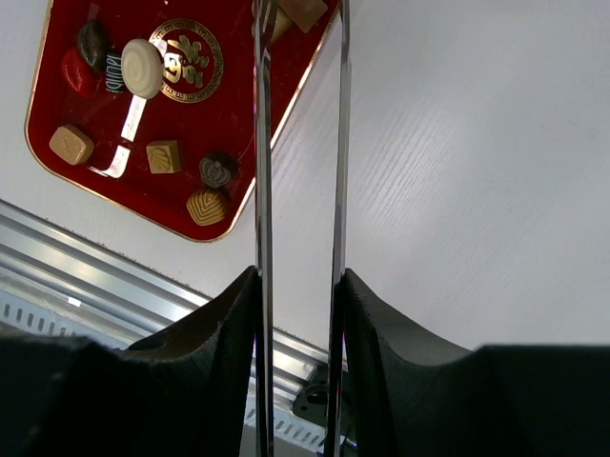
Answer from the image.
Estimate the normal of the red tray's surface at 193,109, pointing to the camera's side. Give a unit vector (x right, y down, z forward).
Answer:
[-0.06, 0.39, -0.92]
